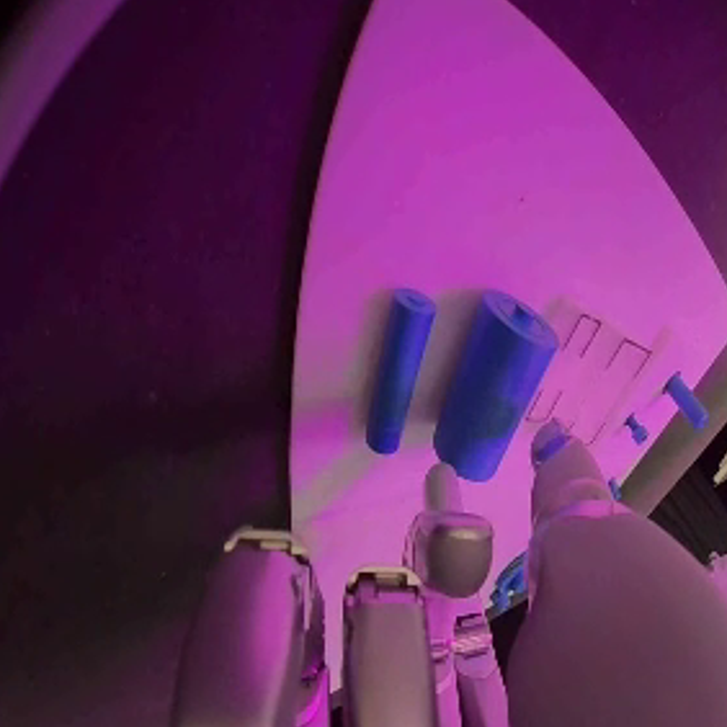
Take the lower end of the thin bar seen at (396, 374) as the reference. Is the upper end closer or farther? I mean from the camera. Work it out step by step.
Ends: upper (417, 294); lower (379, 454)
Axis, lower to upper (right, down, forward): [0.17, -0.83, -0.53]
Result: Closer
